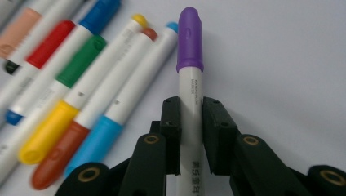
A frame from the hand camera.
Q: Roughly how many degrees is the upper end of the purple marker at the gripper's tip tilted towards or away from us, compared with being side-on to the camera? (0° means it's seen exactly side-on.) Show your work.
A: Ends: upper (188,7); lower (192,195)
Axis, lower to upper (right, down, forward): [0.01, -0.96, 0.29]
Result: 20 degrees away
